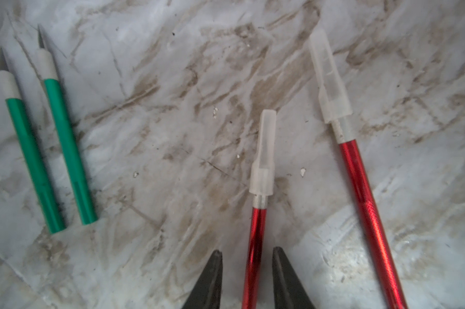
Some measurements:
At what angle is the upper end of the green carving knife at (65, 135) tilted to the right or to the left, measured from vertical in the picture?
16° left.
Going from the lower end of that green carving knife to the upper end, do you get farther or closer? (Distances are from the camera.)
Farther.
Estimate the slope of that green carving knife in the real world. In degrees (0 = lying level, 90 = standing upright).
1°.
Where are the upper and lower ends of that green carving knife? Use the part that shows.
(34, 24) and (90, 223)
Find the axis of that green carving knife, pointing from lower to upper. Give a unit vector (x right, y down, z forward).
(-0.32, -0.94, 0.10)
